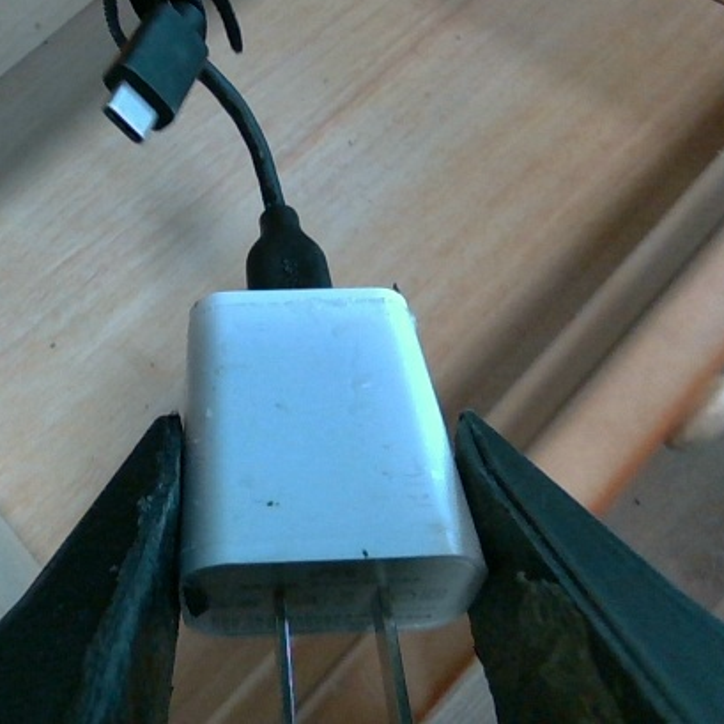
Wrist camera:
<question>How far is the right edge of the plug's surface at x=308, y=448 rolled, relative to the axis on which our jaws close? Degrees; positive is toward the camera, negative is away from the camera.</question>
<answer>3</answer>
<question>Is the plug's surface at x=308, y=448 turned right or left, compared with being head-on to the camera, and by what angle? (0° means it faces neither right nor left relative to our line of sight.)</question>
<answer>3 deg right</answer>
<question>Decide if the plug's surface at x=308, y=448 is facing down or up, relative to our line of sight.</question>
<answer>Up</answer>
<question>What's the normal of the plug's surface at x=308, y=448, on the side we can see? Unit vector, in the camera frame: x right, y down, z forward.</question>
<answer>x=0.09, y=-0.69, z=-0.72</answer>
